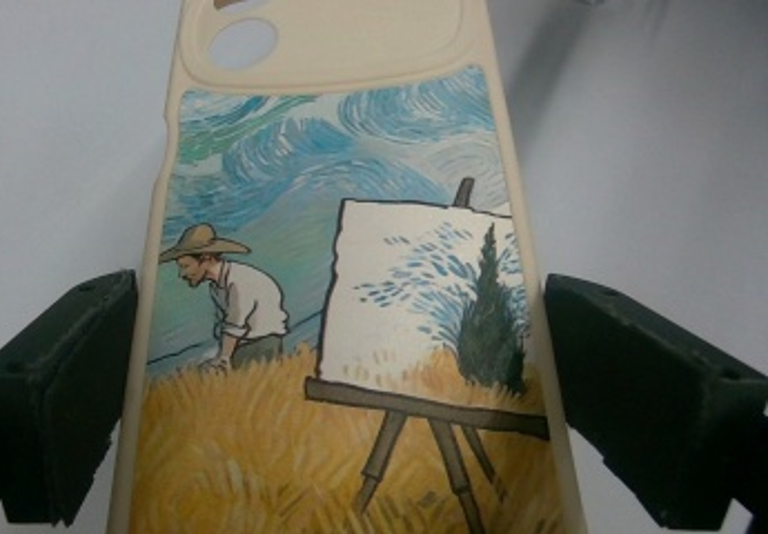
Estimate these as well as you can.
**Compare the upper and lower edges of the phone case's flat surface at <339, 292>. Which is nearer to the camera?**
The lower edge

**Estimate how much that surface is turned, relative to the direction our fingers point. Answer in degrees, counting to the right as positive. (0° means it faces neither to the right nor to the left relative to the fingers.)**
-6

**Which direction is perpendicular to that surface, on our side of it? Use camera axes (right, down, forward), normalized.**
[0.09, -0.38, -0.92]

